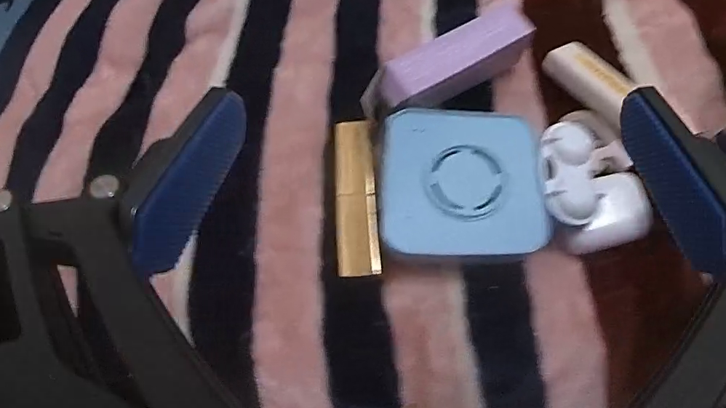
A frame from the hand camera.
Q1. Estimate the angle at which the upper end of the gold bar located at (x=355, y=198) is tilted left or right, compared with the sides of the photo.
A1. 2° left

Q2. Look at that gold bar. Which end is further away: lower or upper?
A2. Upper

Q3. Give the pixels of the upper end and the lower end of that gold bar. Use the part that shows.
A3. (x=353, y=119) and (x=359, y=277)

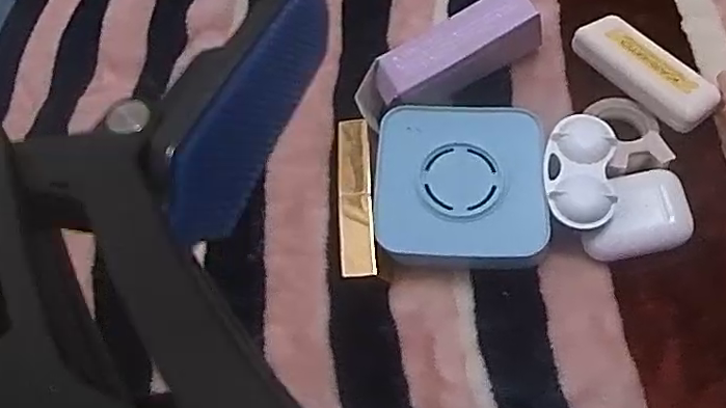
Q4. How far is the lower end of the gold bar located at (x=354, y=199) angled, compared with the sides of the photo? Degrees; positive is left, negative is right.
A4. -2

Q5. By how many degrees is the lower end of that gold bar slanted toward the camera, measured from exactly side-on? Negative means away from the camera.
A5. 19

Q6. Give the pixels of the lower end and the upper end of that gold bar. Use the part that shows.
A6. (x=359, y=278) and (x=353, y=119)

